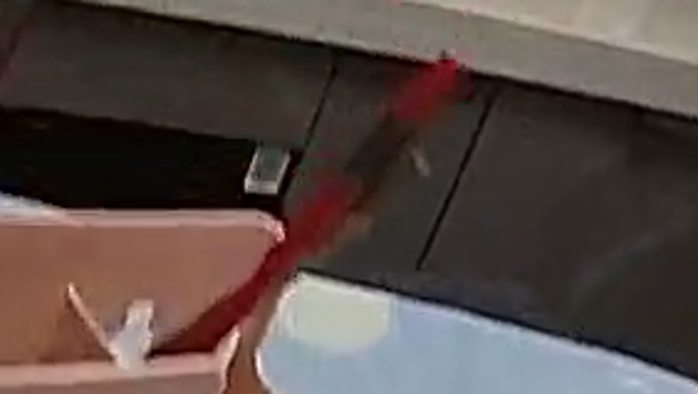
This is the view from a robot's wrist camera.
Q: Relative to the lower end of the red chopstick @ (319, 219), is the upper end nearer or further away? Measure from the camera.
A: Nearer.
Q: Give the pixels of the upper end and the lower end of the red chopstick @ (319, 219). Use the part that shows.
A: (461, 64) and (175, 373)
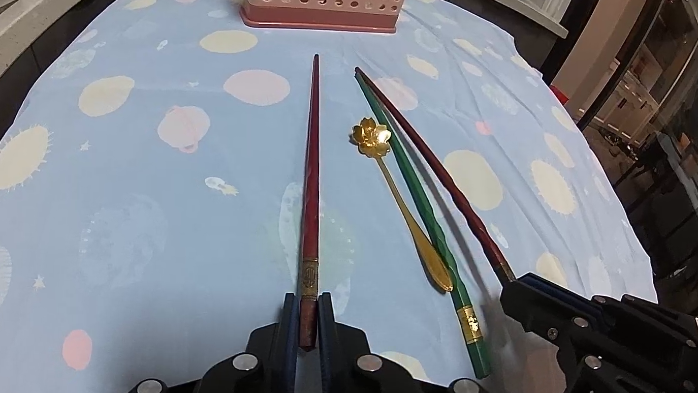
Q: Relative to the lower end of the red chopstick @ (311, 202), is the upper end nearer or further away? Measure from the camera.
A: Further away.
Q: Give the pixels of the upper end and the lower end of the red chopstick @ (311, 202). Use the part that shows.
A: (315, 54) and (306, 350)
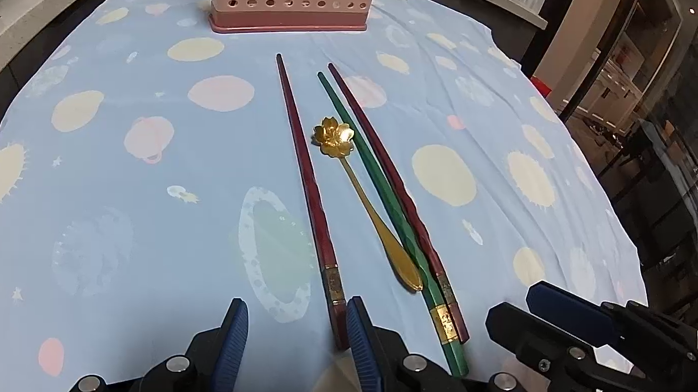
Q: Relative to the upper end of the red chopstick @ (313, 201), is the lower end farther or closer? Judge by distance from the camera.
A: Closer.
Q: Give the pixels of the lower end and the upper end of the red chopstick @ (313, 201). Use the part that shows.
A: (345, 349) and (278, 54)
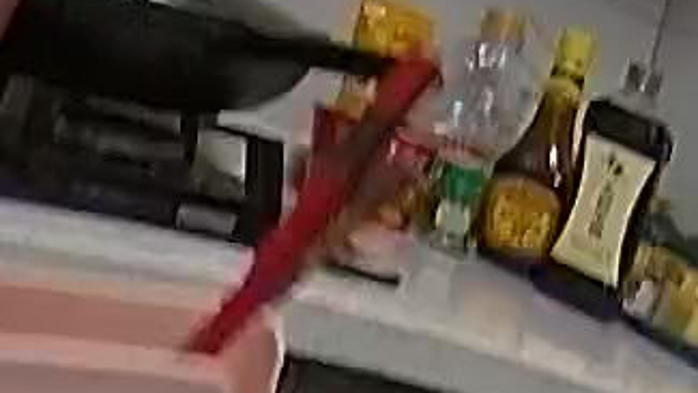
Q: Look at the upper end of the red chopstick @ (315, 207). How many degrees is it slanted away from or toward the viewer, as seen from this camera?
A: Away from the viewer by 2 degrees.
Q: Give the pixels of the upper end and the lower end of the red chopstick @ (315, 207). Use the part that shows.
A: (426, 57) and (203, 361)
